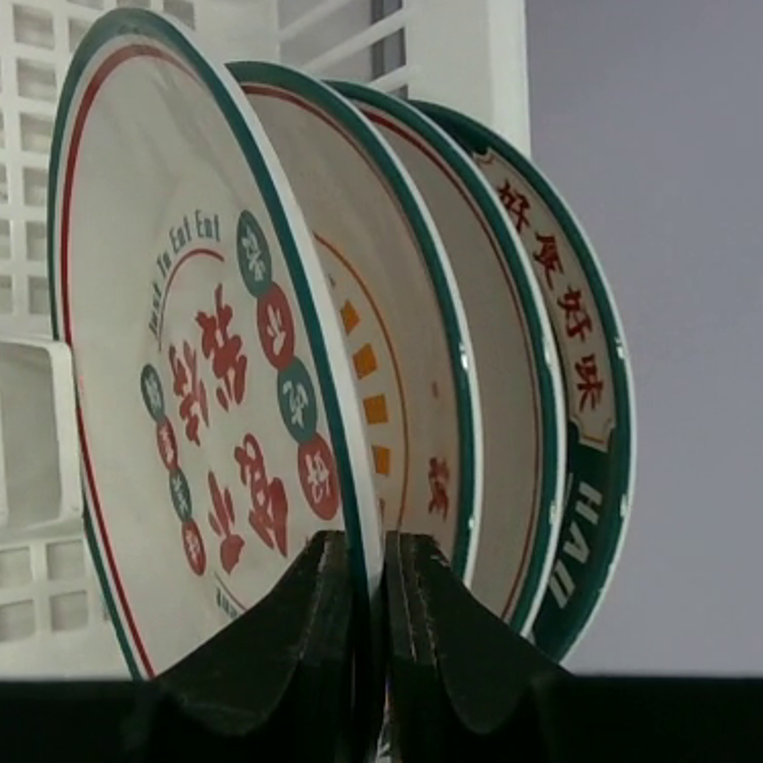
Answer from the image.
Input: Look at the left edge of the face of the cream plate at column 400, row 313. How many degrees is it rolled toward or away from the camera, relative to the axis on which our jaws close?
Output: Away by 51°.
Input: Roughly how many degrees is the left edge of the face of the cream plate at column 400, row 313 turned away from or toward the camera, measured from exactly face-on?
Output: Away by 50°.
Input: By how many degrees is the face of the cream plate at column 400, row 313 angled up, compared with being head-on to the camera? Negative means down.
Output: -3
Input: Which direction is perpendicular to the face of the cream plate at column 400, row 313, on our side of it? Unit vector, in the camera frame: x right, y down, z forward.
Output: [-0.78, 0.09, -0.62]
